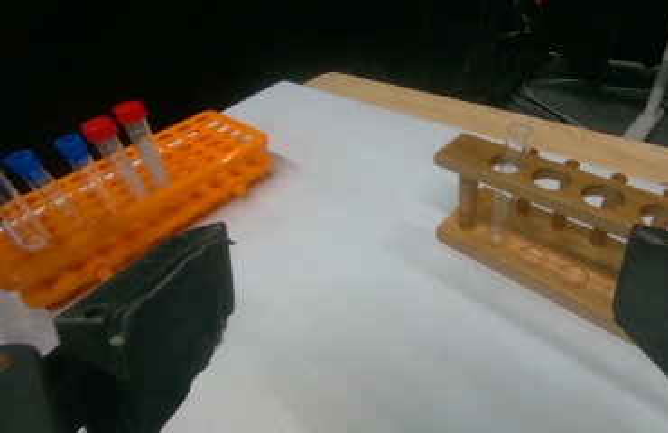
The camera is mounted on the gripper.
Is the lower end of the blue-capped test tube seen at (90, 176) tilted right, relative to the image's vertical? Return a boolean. True
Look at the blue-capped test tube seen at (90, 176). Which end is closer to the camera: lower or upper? Upper
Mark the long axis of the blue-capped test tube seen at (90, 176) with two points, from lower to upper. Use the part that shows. (112, 213) and (66, 135)
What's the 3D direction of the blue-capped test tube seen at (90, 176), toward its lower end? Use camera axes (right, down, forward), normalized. [-0.08, 0.61, 0.79]
